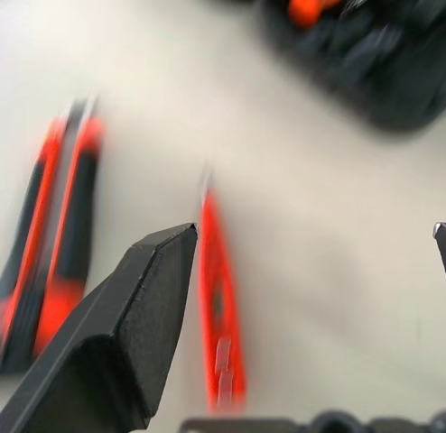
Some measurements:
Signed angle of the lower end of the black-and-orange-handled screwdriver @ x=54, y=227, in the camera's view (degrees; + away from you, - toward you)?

-17

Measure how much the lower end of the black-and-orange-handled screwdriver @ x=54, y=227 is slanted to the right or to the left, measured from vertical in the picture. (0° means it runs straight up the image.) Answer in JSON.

{"direction": "left", "degrees": 12}

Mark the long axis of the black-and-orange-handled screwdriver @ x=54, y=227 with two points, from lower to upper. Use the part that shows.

x=23, y=371 and x=82, y=96

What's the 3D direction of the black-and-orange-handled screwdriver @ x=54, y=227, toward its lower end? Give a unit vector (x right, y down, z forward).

[-0.04, 0.94, -0.33]

